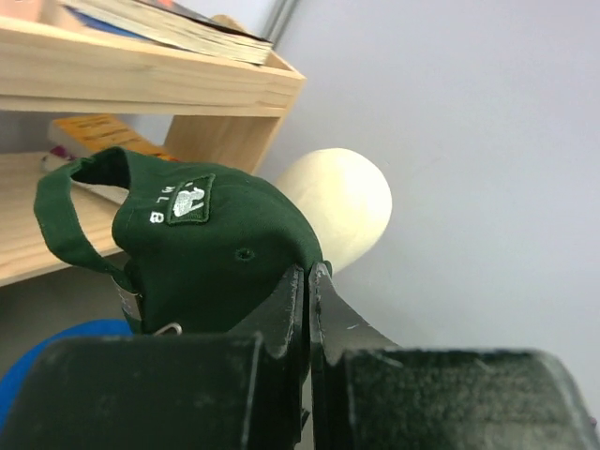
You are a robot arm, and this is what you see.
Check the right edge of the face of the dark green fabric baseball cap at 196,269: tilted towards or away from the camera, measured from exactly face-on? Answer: towards
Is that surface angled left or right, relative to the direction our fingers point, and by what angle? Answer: left by 9 deg
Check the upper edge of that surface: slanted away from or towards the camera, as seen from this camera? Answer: towards
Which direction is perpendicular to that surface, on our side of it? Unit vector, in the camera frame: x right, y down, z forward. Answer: (-0.17, 0.28, -0.95)
